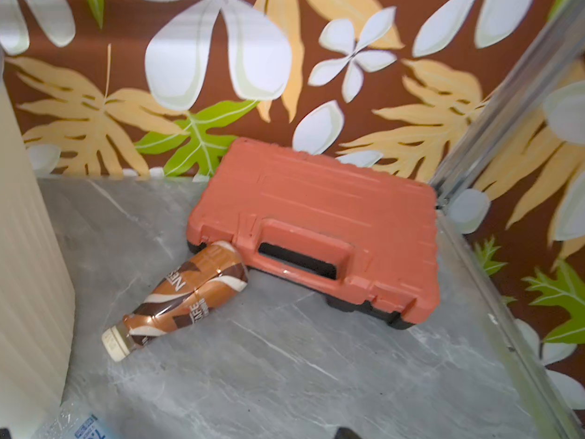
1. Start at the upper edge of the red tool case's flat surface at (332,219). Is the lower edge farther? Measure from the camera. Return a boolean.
False
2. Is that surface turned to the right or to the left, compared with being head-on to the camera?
To the right
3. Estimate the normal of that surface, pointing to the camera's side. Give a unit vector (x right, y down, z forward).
x=0.26, y=-0.69, z=-0.67
